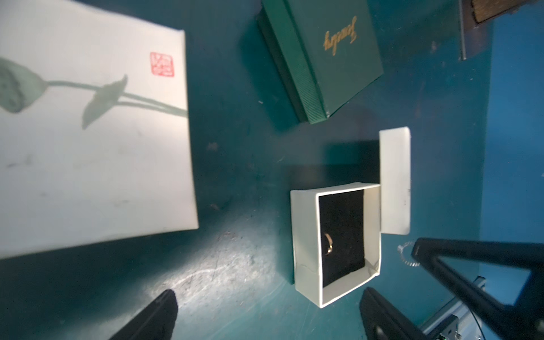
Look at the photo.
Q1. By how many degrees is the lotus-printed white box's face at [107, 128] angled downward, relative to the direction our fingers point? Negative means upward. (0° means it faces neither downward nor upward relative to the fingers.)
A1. -24

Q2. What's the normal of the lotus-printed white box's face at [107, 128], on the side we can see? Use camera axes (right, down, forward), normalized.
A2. x=0.50, y=-0.01, z=-0.86

